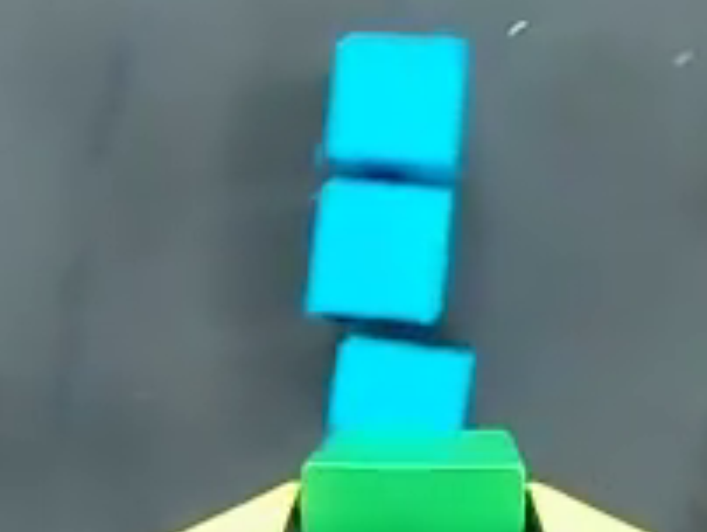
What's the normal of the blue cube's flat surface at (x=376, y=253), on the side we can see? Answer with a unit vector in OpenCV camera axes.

(-0.14, -0.08, -0.99)

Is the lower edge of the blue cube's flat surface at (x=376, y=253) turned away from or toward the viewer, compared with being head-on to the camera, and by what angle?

5° toward the viewer

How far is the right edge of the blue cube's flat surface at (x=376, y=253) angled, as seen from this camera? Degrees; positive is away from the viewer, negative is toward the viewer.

-6

